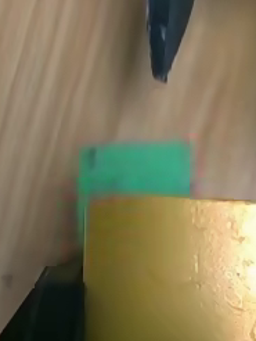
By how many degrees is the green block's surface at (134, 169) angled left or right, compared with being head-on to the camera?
left by 1 degree
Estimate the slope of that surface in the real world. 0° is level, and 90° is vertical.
5 degrees
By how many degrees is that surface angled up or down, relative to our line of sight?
up by 21 degrees
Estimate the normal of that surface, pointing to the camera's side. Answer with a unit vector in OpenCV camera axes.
[-0.02, -0.36, -0.93]
